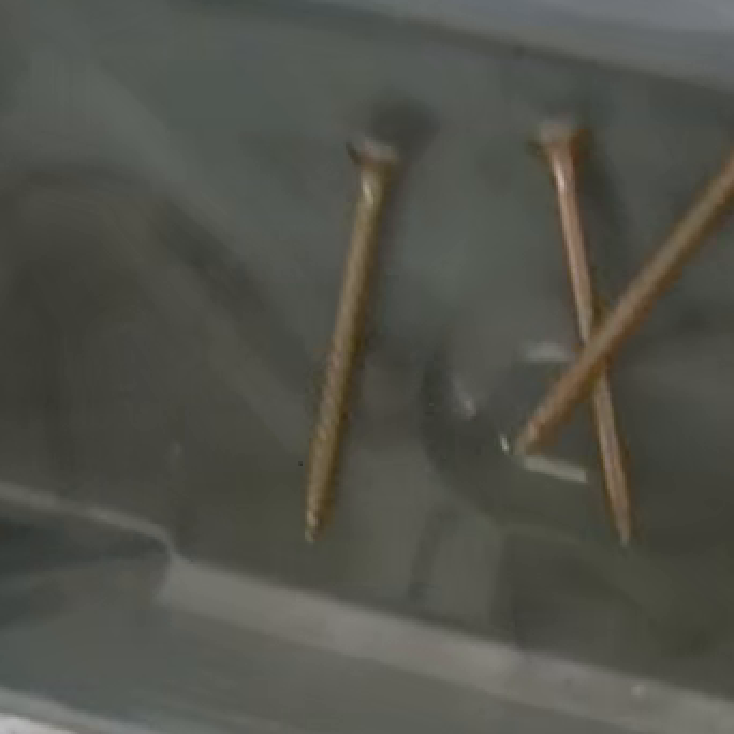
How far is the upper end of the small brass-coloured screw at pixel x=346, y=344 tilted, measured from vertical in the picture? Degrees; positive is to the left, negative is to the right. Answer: -10
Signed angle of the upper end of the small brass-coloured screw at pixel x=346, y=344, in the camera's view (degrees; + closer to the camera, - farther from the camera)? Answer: 1
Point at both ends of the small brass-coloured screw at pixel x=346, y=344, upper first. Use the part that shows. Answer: x=383, y=140 and x=310, y=539
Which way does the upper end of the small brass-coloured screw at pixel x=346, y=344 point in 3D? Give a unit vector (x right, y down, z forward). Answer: [0.21, -0.98, -0.02]
